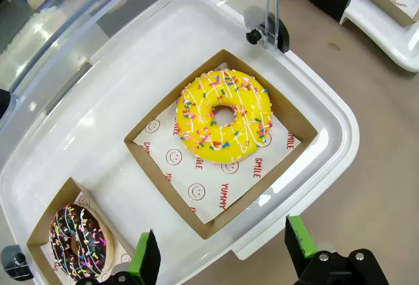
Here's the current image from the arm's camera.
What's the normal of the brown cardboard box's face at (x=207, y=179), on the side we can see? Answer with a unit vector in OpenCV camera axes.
[-0.17, -0.18, -0.97]
